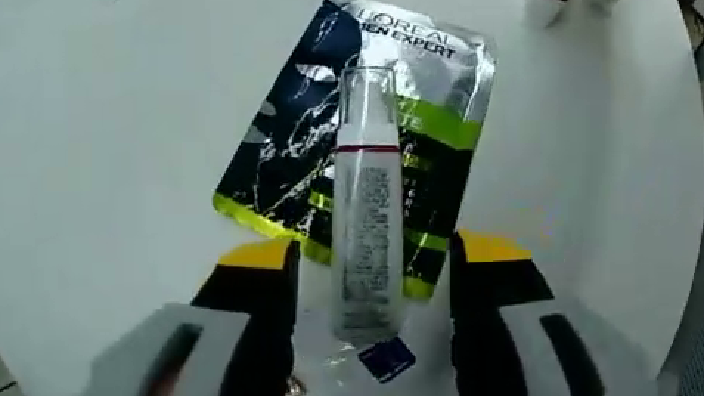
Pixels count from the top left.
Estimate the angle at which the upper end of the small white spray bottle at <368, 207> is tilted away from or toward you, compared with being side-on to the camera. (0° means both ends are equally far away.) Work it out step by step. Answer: Ends: upper <367, 67>; lower <367, 345>
Axis, lower to upper (right, down, forward): x=0.01, y=-0.99, z=0.14
Result: 8° away from me
